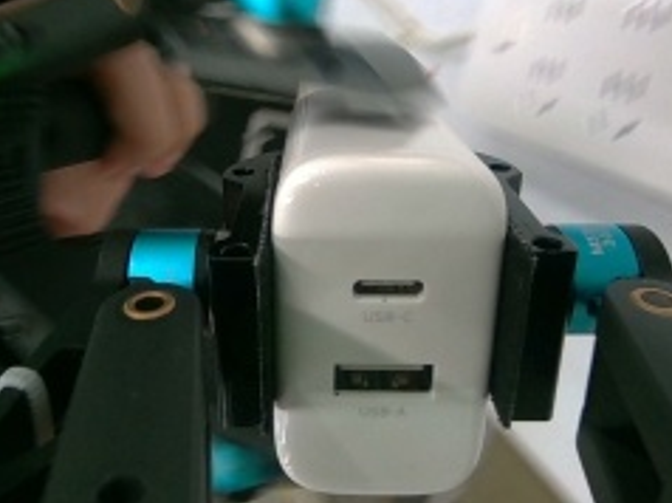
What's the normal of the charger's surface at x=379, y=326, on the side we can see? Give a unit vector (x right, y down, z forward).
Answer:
x=0.05, y=0.38, z=-0.92
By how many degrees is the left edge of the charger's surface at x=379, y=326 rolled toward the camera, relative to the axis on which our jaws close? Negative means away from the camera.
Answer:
0
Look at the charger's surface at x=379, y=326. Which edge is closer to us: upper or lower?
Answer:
upper
